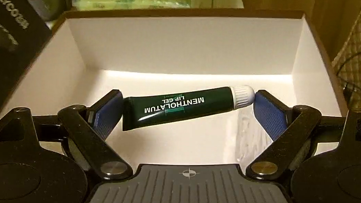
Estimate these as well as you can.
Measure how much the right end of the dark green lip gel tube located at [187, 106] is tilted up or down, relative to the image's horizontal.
9° up

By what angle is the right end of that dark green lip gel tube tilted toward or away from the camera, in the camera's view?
4° away

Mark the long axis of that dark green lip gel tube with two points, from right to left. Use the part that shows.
[254, 93] and [120, 115]

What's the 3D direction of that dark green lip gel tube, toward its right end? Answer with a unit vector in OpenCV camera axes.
[0.99, -0.15, 0.04]

